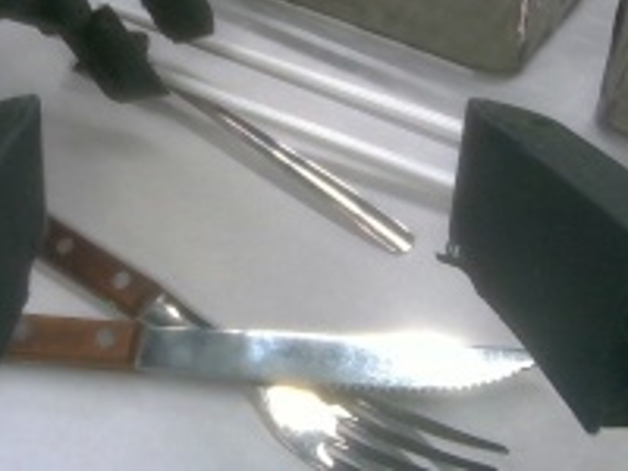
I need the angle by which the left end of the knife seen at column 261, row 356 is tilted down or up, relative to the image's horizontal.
4° up

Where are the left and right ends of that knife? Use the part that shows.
column 11, row 338 and column 533, row 374

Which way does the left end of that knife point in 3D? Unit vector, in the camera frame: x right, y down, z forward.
[-1.00, -0.02, 0.00]

